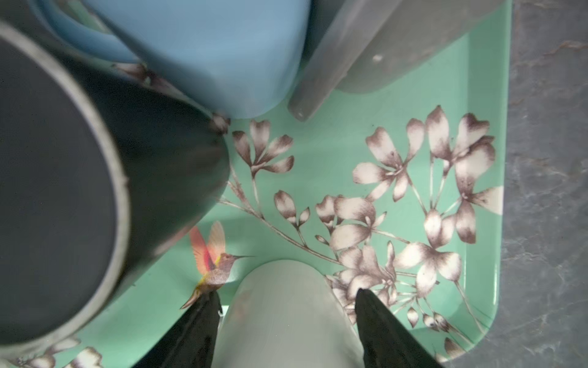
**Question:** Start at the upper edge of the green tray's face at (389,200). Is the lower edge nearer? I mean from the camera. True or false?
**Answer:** False

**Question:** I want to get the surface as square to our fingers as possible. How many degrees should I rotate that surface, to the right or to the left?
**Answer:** Turn it 2 degrees left

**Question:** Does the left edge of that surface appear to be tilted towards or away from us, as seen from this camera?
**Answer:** Towards

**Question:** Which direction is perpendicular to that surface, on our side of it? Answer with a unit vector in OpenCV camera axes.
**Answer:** (0.07, 0.16, -0.98)

